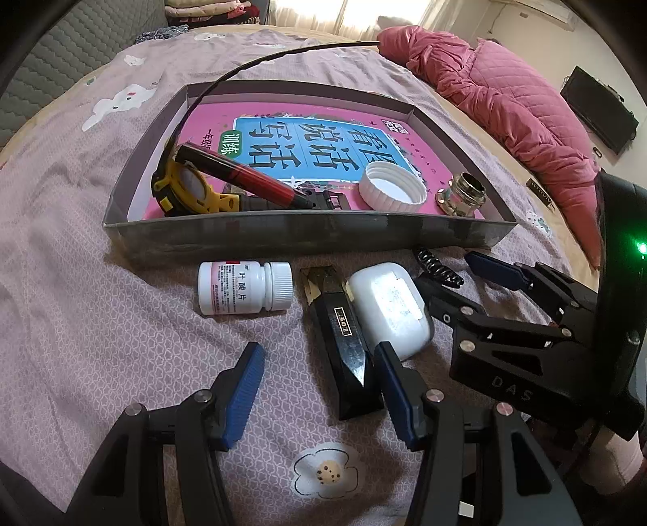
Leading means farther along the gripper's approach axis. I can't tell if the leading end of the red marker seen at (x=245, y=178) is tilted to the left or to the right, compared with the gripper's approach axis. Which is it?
To the right
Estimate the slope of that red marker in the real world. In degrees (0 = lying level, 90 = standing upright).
22°
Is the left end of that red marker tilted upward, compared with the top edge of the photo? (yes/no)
Yes
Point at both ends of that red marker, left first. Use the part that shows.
(x=179, y=148) and (x=311, y=211)
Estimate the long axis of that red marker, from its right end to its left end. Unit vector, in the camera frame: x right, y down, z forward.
x=-0.80, y=-0.37, z=-0.47
